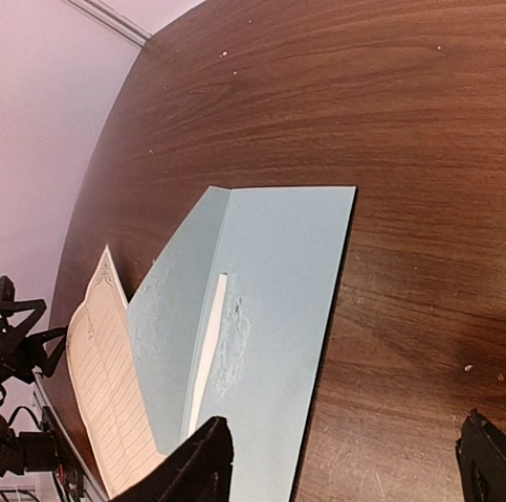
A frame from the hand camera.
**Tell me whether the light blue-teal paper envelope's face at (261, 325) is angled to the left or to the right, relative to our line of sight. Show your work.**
Normal (right, down, forward): (-0.68, -0.24, -0.69)
Result: To the left.

